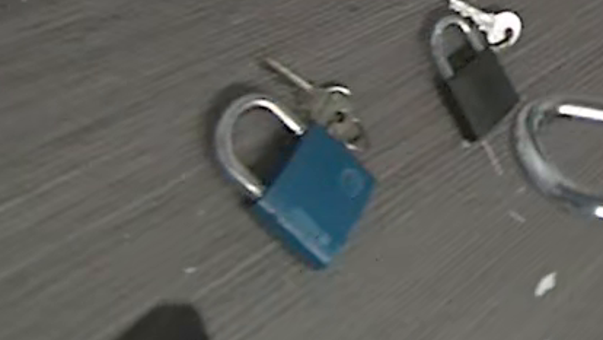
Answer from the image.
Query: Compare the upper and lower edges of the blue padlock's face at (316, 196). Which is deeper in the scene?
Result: the upper edge
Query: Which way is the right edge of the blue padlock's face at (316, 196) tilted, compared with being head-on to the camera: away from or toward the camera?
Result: away from the camera
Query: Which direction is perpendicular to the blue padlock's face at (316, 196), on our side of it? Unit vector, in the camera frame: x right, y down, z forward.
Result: [0.44, -0.21, -0.88]
